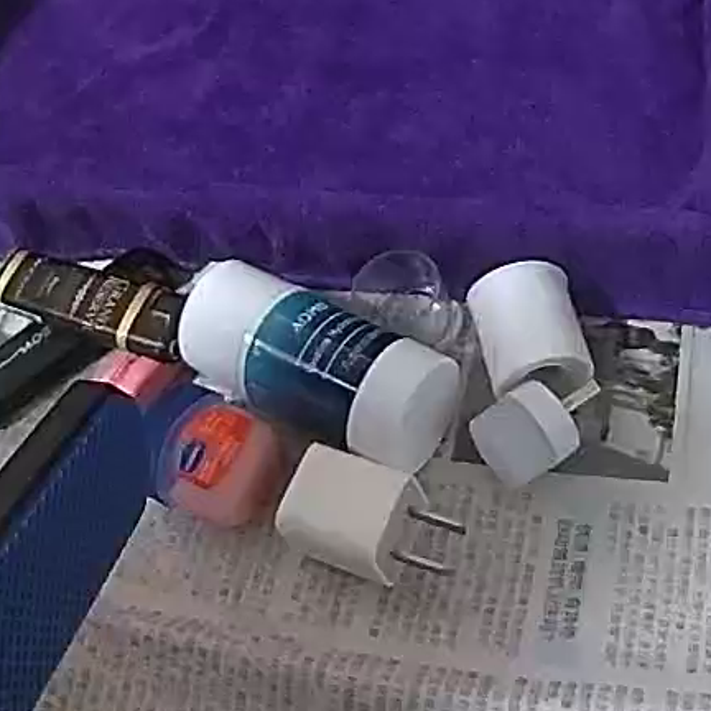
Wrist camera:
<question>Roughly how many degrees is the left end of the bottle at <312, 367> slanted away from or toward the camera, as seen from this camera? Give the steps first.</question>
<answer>Ends: left <181, 294>; right <446, 434>
Axis, right to left (right, down, forward): [-0.82, -0.40, 0.41]
Result: 27 deg away.</answer>
